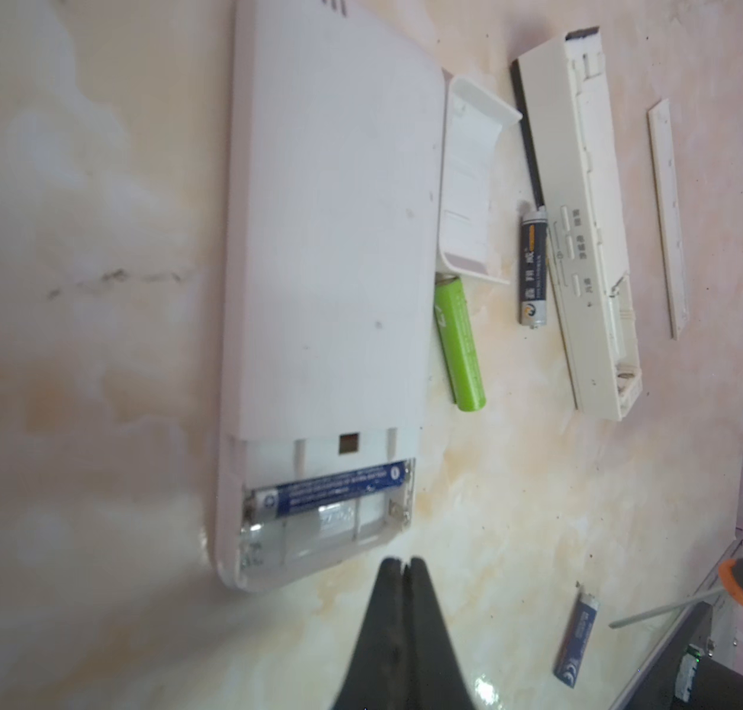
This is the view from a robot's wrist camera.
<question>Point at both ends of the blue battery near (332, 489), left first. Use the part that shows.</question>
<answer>(246, 509) and (410, 470)</answer>
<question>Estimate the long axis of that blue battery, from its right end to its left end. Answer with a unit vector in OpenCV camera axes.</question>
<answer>x=-0.79, y=-0.02, z=-0.61</answer>
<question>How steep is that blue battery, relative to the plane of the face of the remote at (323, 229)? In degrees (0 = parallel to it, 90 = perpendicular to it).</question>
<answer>4 degrees</answer>
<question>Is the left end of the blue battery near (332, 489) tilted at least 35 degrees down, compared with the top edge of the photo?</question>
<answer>no</answer>
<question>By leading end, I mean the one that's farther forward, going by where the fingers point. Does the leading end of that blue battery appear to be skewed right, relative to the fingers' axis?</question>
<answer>yes</answer>
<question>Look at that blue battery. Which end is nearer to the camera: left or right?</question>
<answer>left</answer>
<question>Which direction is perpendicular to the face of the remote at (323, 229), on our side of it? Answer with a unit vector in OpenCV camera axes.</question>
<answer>x=0.55, y=0.05, z=-0.84</answer>
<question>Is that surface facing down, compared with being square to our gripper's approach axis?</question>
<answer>no</answer>
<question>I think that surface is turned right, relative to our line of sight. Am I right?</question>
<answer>yes</answer>
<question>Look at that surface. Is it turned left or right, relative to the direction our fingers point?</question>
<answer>right</answer>
